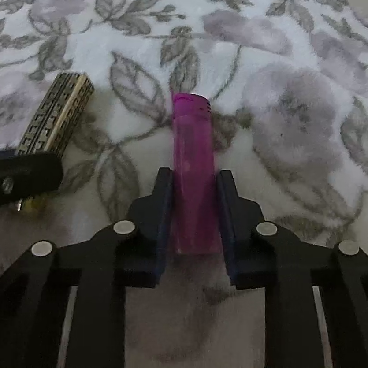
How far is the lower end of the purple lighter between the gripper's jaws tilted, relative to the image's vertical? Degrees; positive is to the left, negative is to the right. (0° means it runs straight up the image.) -2
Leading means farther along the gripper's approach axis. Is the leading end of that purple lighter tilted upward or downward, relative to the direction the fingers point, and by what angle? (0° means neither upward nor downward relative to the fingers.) 41 degrees up.
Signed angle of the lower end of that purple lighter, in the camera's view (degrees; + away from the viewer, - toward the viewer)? -21
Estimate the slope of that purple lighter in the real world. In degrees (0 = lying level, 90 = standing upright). 0 degrees.
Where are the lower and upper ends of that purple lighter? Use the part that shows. (197, 254) and (191, 93)
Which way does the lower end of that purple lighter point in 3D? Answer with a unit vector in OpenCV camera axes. [0.02, 0.96, -0.29]
